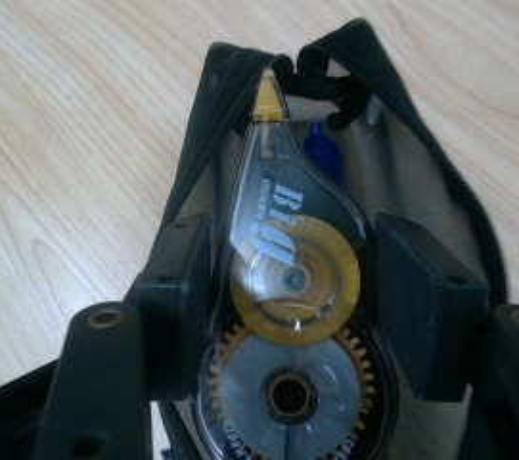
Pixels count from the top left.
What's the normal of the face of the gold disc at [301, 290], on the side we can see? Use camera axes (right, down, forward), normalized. (-0.07, -0.21, -0.97)
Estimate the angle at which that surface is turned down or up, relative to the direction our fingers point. Up by 30°.
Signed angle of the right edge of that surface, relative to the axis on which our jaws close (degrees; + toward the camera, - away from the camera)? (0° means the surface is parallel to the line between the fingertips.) 6
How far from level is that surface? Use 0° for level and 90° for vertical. 5°.
